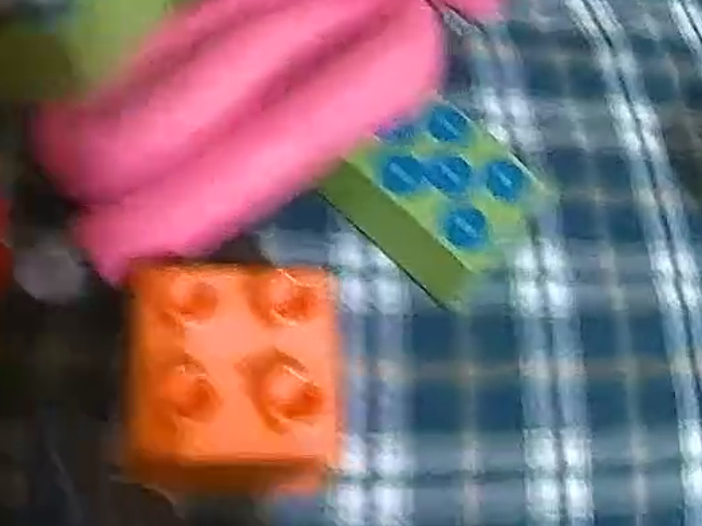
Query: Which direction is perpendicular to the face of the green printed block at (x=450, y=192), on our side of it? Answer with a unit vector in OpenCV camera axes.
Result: x=0.25, y=-0.48, z=-0.84
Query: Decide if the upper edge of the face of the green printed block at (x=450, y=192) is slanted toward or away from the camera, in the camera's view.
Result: Away from the camera.
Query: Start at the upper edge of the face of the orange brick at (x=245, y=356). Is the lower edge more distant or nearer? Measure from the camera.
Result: Nearer.
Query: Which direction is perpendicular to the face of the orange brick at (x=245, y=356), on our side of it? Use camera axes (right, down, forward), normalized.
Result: x=0.22, y=-0.45, z=-0.86
